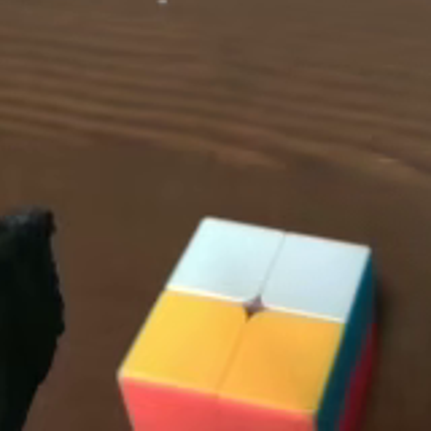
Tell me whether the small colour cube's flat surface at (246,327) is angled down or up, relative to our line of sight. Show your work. Normal (right, down, forward): (-0.13, -0.65, -0.75)
Result: up
